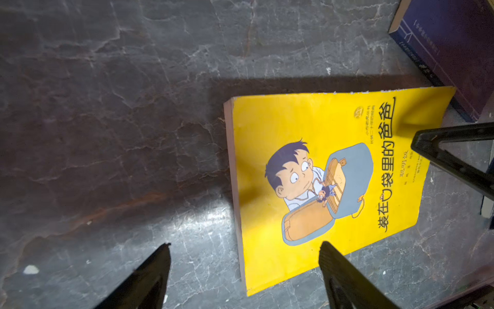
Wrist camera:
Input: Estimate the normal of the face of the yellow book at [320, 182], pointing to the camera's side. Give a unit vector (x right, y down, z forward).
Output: (0.33, 0.21, -0.92)
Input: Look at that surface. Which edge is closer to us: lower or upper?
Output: upper
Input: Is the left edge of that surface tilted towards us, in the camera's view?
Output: yep
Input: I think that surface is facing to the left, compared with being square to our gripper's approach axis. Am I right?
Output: nope
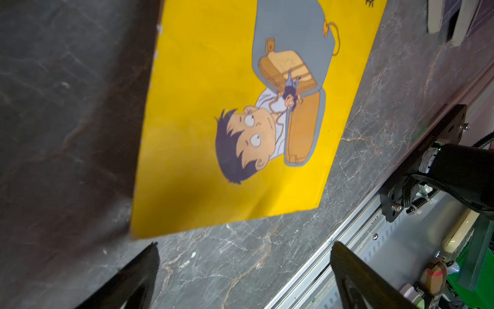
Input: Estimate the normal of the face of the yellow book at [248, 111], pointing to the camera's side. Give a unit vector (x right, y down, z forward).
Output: (0.48, 0.30, -0.82)
